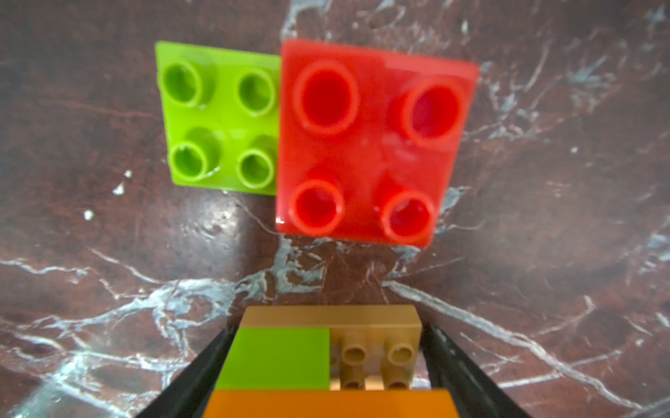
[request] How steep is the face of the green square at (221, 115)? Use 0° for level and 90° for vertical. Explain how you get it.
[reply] Normal (right, down, forward): [-0.02, 0.39, -0.92]
Up: [0.02, 0.38, -0.92]
Result: 2 degrees.
